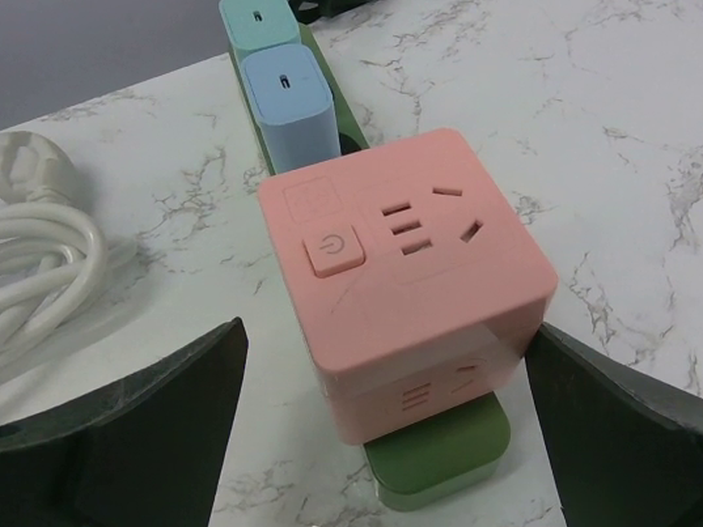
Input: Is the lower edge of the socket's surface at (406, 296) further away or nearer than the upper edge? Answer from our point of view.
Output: Nearer.
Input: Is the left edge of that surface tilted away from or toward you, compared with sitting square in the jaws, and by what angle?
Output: Toward me by 1°.
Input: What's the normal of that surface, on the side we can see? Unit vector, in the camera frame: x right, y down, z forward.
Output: (-0.05, -0.54, -0.84)
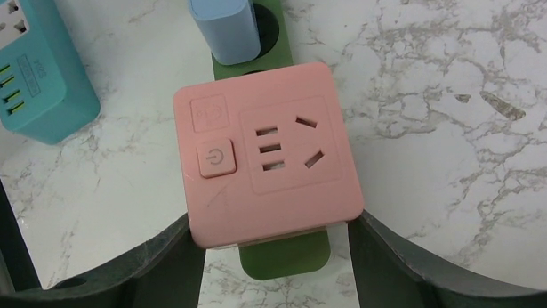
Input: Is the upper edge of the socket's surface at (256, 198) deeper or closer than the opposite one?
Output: Deeper.
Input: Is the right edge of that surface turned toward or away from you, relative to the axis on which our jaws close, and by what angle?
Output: Toward me by 1°.
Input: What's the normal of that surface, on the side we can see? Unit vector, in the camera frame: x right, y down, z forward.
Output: (-0.05, -0.28, -0.96)
